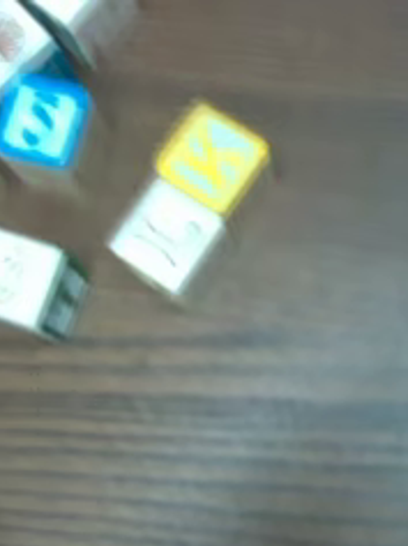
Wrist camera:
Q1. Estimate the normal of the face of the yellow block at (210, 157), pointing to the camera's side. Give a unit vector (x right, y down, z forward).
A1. [-0.17, -0.29, -0.94]

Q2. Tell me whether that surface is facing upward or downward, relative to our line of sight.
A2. Upward

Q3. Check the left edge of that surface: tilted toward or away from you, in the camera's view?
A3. Away from me

